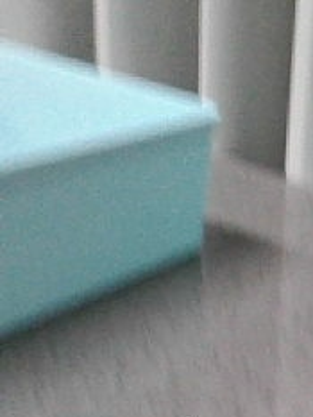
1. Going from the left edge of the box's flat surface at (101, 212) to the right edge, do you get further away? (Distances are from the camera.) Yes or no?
yes
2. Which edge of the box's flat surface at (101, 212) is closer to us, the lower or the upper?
the upper edge
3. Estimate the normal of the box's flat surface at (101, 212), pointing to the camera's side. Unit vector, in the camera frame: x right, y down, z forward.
(0.78, 0.31, -0.54)
